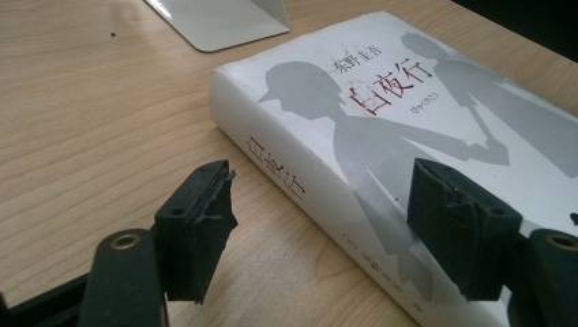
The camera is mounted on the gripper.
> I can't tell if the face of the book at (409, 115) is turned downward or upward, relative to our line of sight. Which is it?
Upward
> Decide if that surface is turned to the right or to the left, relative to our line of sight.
To the right
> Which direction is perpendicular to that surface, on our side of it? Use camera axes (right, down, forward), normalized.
[0.18, -0.59, -0.78]
